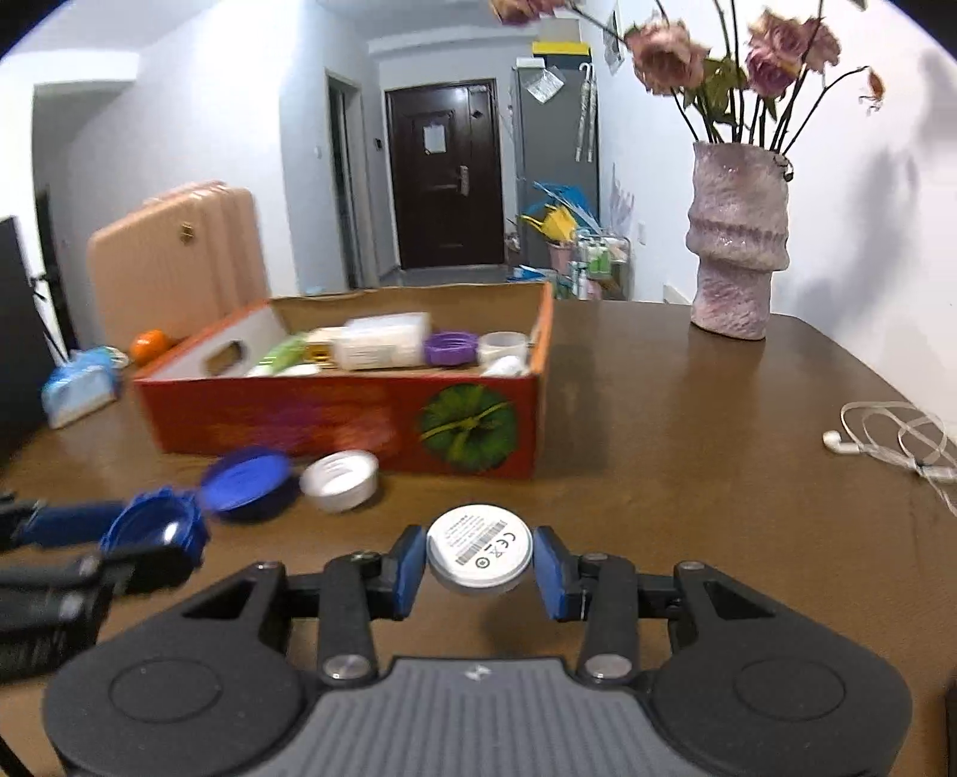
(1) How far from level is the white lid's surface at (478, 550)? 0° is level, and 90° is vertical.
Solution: 6°.
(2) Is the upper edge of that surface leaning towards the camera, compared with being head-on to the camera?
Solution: No.
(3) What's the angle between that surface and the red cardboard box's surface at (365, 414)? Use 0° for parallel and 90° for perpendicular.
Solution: 86°.
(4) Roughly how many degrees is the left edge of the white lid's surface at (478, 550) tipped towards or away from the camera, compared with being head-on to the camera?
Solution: Away by 4°.
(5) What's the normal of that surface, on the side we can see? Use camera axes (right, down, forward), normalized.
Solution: x=-0.06, y=-0.84, z=-0.53
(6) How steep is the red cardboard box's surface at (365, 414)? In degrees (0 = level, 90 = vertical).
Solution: 88°.
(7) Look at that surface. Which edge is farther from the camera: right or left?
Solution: Left.
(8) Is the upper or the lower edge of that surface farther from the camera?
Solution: Lower.
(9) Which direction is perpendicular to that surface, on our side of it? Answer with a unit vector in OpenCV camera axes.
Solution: x=-0.16, y=0.47, z=-0.87
